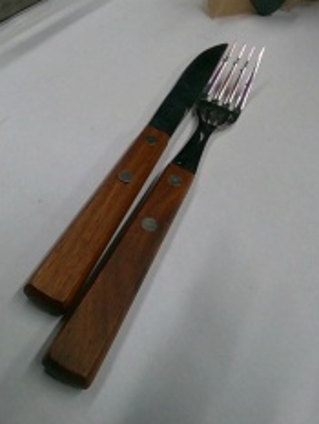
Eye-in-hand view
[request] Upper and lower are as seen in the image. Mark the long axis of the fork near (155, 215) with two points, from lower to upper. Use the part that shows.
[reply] (58, 379) and (256, 44)
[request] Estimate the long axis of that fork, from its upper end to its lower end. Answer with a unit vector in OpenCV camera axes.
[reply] [-0.37, 0.63, -0.68]
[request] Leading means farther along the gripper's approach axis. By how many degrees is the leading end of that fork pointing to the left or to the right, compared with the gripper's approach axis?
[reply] 29° to the right
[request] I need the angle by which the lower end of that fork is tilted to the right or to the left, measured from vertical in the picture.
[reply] 31° to the left
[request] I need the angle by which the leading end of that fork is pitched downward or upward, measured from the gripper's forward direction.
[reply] 26° upward
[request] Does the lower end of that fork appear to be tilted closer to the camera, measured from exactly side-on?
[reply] yes
